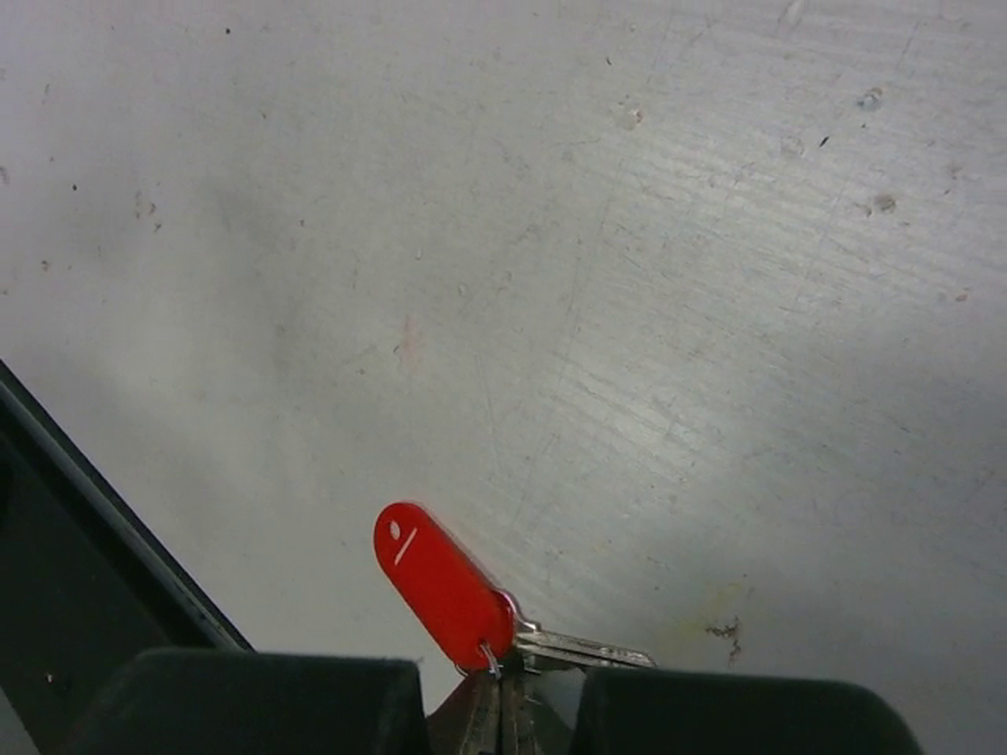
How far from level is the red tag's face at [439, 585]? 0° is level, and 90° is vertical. 5°.
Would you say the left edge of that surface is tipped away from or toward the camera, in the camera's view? Away from the camera.
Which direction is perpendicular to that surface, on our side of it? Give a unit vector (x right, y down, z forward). [-0.60, 0.02, -0.80]
